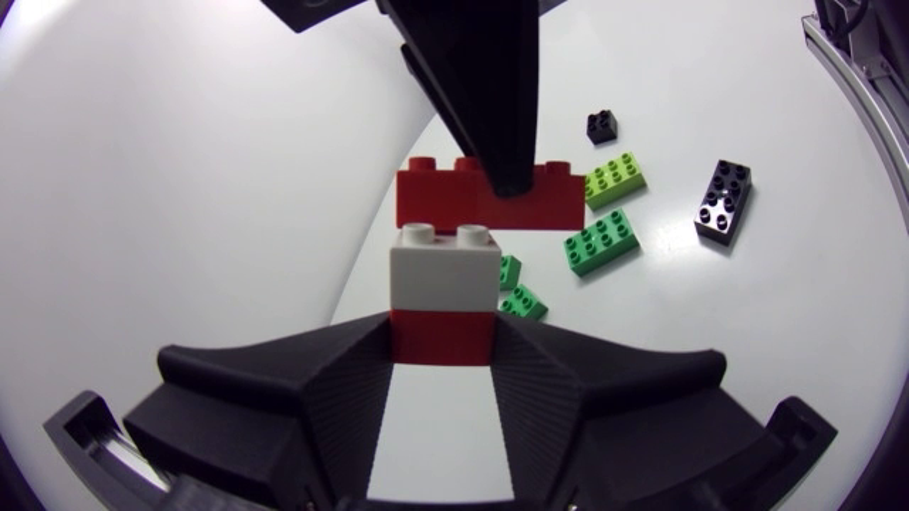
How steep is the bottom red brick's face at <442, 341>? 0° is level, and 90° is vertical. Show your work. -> Normal (right, down, forward): x=0.05, y=0.16, z=-0.99
Up: x=-0.70, y=-0.46, z=-0.55
Result: 64 degrees.
